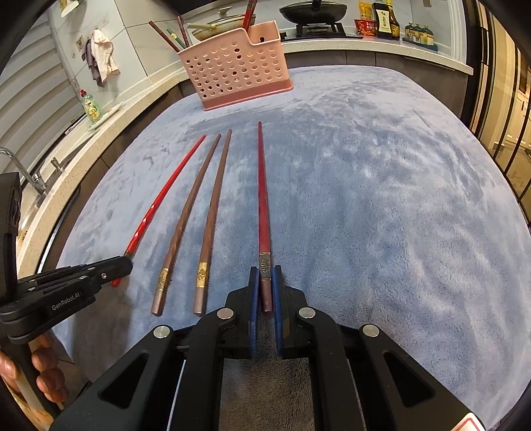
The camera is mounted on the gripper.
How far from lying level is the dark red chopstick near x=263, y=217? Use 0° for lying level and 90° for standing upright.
3°
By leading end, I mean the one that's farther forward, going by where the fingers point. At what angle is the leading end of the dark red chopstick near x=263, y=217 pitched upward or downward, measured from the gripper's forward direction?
36° up
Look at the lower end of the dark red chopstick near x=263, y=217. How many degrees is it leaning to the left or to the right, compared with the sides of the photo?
2° right
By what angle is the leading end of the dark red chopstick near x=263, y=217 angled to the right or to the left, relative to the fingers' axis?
3° left
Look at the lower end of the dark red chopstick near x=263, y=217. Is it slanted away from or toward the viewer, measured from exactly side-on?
Toward
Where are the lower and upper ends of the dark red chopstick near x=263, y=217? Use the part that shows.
x=266, y=313 and x=260, y=121
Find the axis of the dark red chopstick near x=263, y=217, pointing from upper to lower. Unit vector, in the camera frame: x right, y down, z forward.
[0.03, 0.75, -0.66]
